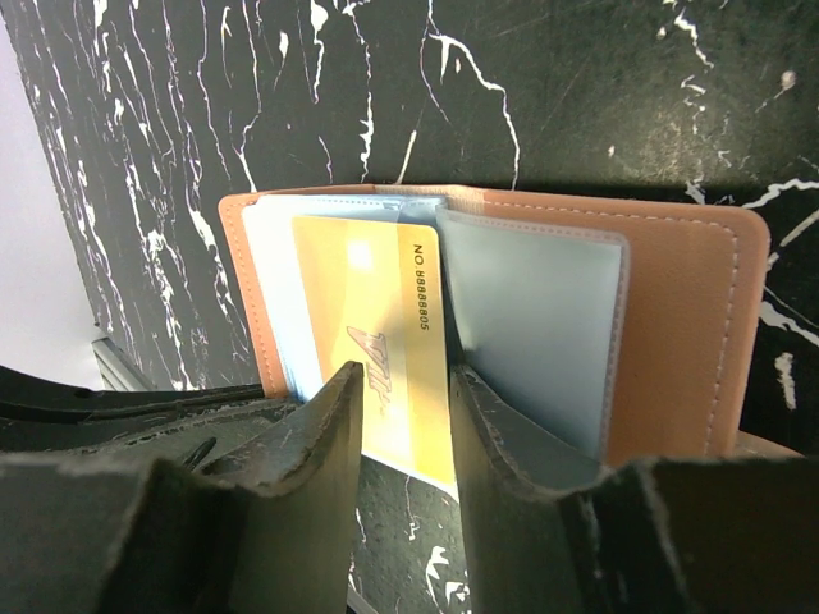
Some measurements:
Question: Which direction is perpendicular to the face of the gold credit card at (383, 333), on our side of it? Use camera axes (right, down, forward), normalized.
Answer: [-0.58, 0.37, -0.73]

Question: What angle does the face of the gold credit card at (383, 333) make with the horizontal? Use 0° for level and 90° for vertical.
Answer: 9°.

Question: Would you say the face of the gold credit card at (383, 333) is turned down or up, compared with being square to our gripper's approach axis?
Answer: Up.

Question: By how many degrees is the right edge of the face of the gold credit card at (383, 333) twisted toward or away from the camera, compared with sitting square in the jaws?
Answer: 35° toward.

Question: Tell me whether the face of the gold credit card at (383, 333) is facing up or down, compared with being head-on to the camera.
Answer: Down.

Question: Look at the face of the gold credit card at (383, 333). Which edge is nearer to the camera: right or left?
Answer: Right.

